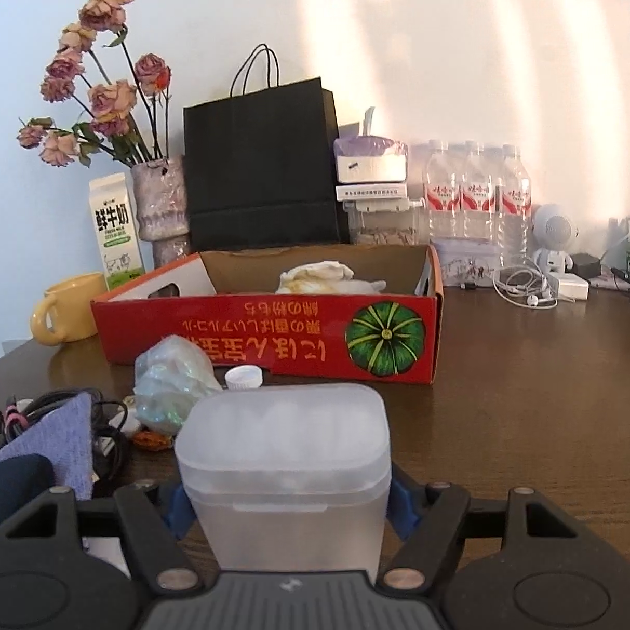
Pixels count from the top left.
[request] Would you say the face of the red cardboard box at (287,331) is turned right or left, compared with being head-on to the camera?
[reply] Left.
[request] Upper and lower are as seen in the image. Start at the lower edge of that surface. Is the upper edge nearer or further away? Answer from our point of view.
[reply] Nearer.
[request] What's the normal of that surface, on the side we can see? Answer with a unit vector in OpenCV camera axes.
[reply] (-0.25, 0.38, -0.89)
